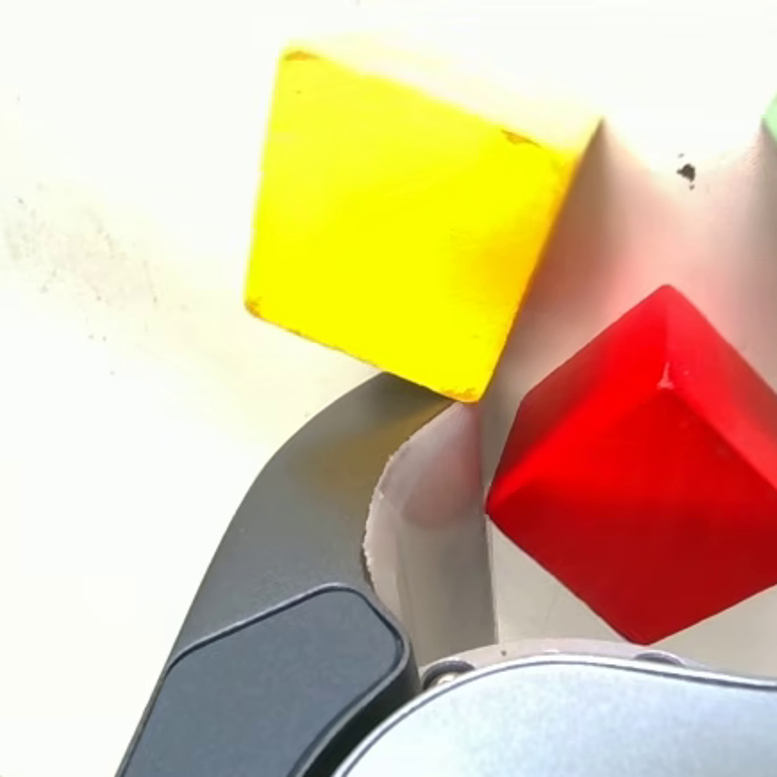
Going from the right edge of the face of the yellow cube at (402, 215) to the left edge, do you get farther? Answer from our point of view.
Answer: yes
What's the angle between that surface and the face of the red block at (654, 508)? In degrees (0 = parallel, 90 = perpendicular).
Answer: 1°
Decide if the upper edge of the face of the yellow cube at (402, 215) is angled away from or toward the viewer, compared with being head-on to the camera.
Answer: toward the viewer
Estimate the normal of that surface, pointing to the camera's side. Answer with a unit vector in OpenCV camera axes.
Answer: x=-0.32, y=0.45, z=-0.84
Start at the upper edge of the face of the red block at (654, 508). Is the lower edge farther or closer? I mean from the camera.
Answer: farther
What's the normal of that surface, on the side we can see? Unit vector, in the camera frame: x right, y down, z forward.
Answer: x=-0.32, y=0.45, z=-0.83
